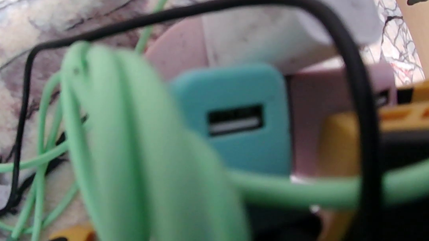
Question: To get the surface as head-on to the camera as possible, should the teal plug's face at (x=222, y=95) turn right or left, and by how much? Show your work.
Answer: Normal (right, down, forward): [0.24, 0.17, -0.96]
Result: turn it left by 15 deg

